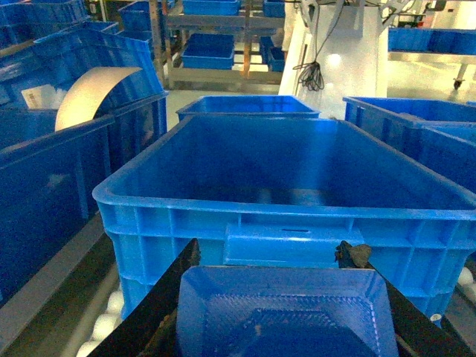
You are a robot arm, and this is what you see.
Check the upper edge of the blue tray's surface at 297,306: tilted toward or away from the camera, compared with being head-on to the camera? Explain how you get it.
Normal (right, down, forward): [0.04, -0.62, -0.78]
Result: away from the camera
